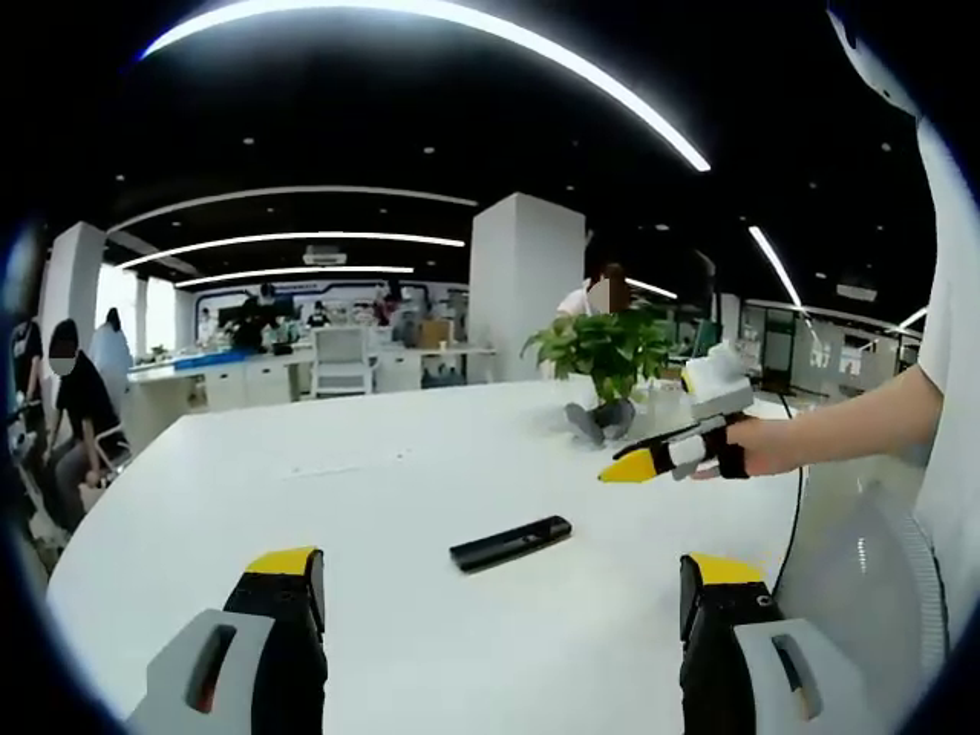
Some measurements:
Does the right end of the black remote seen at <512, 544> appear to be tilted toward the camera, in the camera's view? No.
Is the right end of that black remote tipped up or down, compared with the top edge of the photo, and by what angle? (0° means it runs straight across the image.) 19° up.
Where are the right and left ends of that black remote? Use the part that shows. <569, 523> and <453, 562>
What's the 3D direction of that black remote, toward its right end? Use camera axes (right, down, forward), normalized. (0.89, -0.05, 0.45)
